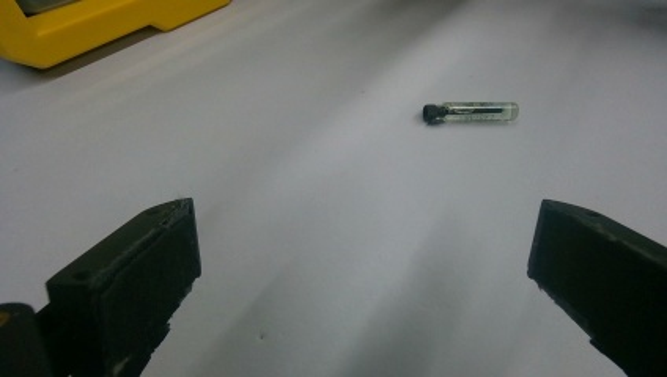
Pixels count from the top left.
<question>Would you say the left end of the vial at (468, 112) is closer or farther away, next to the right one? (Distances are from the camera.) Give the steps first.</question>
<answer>Ends: left (423, 114); right (518, 110)
Axis, right to left (right, down, forward): [-0.99, 0.07, -0.10]
Result: Closer.</answer>
